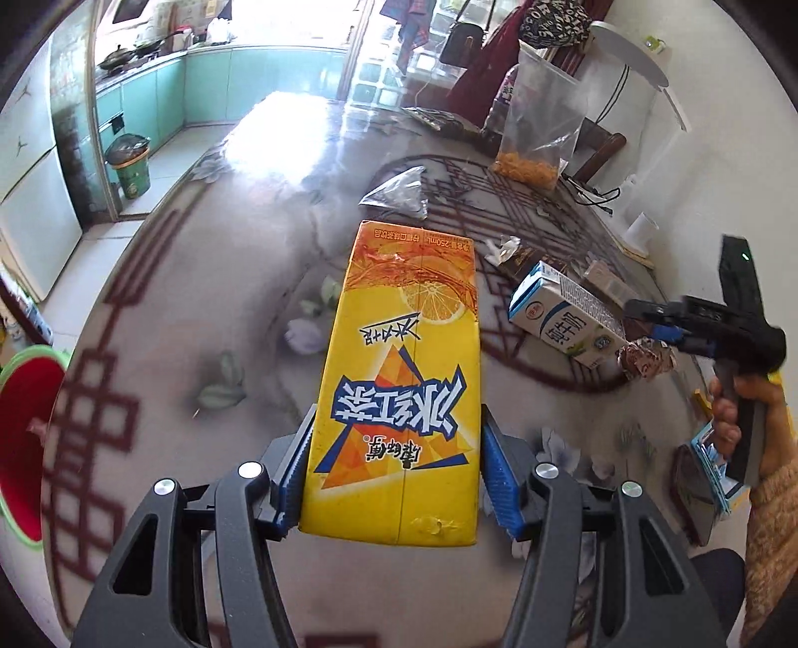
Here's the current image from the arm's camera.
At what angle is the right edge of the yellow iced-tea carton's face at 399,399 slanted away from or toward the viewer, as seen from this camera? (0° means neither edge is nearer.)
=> 6 deg away
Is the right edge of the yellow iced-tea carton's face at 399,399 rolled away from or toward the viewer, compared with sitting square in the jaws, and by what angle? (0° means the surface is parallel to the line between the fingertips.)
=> 5 deg away
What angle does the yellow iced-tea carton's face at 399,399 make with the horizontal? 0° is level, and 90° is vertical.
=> 11 deg
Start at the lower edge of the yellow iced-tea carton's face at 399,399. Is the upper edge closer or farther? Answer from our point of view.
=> farther
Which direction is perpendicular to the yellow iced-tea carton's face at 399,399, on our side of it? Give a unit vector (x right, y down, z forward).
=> x=0.09, y=-0.52, z=-0.85
